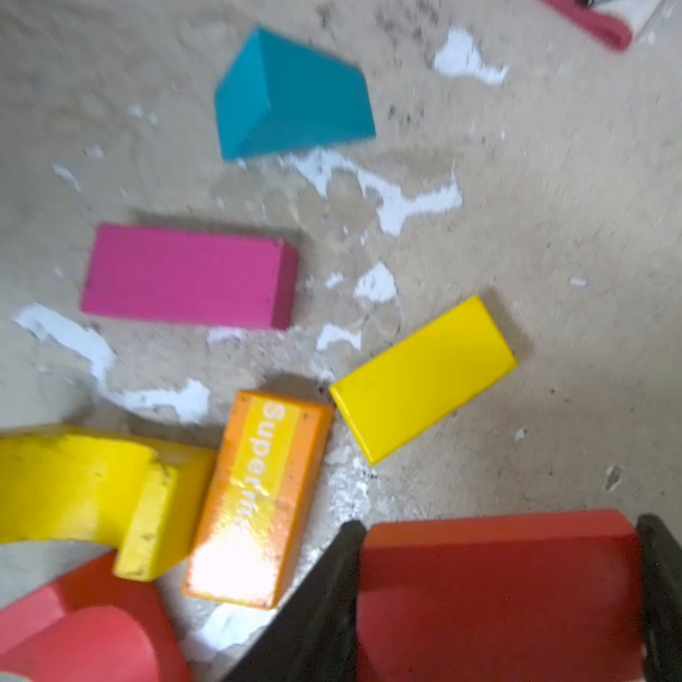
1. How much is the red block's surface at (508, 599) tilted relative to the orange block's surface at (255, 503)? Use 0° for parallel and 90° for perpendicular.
1 deg
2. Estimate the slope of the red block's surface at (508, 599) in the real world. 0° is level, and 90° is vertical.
3 deg
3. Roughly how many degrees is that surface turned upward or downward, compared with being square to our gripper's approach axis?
33 deg up
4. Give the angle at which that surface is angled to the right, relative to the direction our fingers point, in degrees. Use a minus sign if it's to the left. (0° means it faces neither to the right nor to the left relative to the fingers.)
6
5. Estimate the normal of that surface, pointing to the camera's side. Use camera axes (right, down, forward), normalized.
[-0.25, -0.05, -0.97]
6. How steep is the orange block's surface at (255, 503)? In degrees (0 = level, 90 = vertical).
2 deg
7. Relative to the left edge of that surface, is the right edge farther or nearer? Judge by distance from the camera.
nearer
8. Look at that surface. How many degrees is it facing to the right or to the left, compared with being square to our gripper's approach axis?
6 deg right
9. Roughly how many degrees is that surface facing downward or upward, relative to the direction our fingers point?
35 deg up
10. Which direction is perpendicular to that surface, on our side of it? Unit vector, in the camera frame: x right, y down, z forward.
[-0.25, -0.07, -0.97]
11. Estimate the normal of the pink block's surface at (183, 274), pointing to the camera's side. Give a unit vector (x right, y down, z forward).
[-0.25, -0.09, -0.96]
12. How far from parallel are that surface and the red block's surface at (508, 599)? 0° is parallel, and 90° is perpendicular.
3 deg
